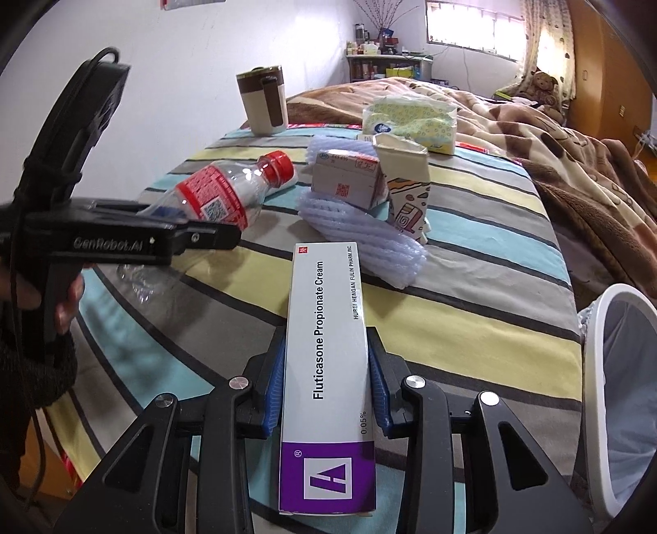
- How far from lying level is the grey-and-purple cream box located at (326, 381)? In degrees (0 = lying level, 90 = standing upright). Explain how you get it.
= Ends: upper (324, 242); lower (328, 515)
Axis, lower to upper (right, down, forward): x=-0.02, y=-0.74, z=0.67
Up: x=-0.09, y=-0.68, z=-0.73
Result: 1°
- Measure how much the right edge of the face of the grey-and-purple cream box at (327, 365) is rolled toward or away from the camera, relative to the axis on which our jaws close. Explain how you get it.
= Normal (right, down, forward): x=-0.05, y=-0.66, z=-0.75
Line between the fingertips: x=1.00, y=0.00, z=0.02
Result: 4° toward
